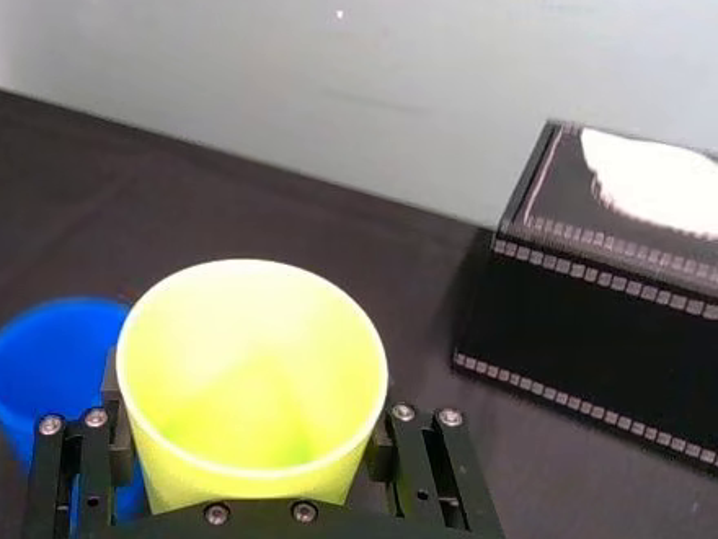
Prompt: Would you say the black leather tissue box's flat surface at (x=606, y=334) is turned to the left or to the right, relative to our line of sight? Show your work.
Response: Normal (right, down, forward): (-0.37, 0.55, -0.75)
Result: Left.

